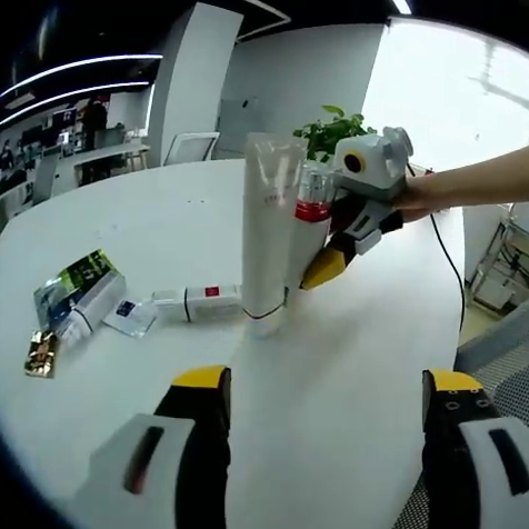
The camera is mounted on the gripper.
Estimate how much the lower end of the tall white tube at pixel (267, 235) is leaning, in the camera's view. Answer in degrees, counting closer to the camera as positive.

-30

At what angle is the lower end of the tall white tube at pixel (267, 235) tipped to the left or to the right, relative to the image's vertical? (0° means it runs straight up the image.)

4° to the left

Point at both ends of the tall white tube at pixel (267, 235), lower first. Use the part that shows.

(263, 336) and (279, 134)

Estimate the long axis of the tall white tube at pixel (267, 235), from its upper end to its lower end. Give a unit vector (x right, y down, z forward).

(-0.05, 0.85, 0.52)

